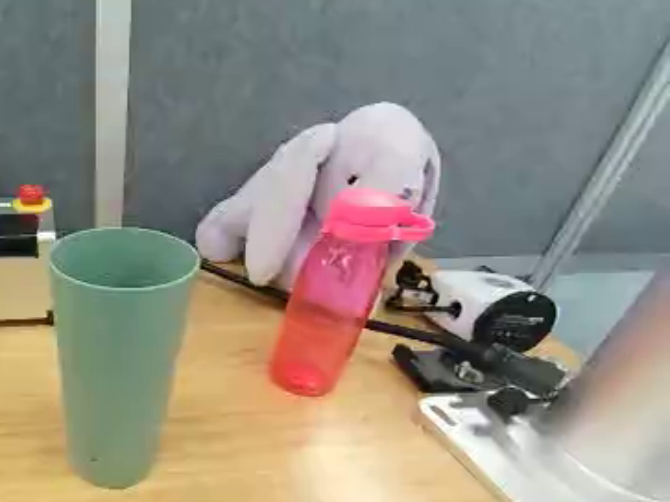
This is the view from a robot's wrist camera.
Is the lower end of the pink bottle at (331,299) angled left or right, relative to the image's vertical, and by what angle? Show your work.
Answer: Ends: lower (290,391); upper (379,190)
Result: Left by 24°
